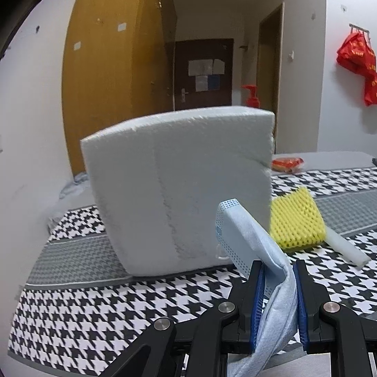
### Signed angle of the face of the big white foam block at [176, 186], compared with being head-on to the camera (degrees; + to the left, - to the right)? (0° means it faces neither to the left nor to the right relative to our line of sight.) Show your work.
Normal (right, down, forward): x=0.00, y=0.40, z=-0.92
Result: 3

